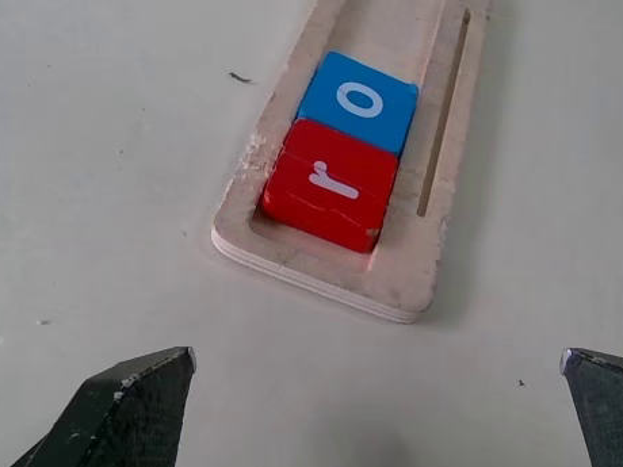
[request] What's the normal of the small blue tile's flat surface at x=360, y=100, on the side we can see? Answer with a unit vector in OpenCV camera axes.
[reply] (0.25, -0.56, -0.79)
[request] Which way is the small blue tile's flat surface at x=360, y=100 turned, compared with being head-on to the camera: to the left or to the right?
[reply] Right.
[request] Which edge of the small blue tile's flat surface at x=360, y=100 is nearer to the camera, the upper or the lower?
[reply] Lower.
